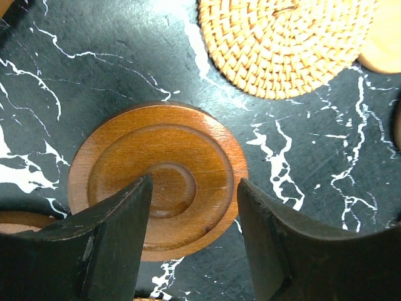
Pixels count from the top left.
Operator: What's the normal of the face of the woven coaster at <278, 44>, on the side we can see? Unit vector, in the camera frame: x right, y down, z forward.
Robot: (0.14, 0.40, -0.90)
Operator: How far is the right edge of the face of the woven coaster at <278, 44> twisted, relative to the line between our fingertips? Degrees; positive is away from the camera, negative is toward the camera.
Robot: 8
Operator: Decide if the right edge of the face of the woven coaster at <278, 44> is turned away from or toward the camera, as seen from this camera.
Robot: Away.
